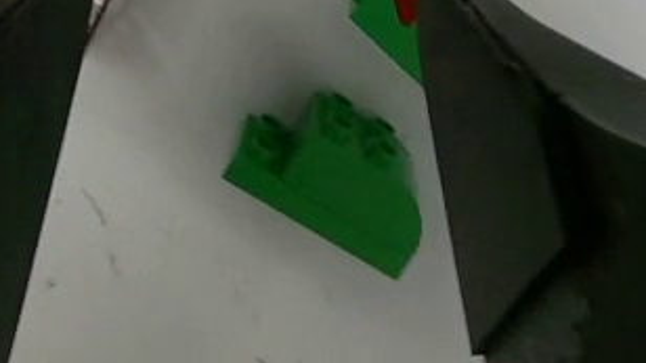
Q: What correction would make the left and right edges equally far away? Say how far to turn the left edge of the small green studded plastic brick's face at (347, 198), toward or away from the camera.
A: 0 deg
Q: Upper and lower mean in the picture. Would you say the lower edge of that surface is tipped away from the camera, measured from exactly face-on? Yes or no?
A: Yes
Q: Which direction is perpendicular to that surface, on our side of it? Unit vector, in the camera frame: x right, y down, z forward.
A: (-0.02, 0.45, -0.89)
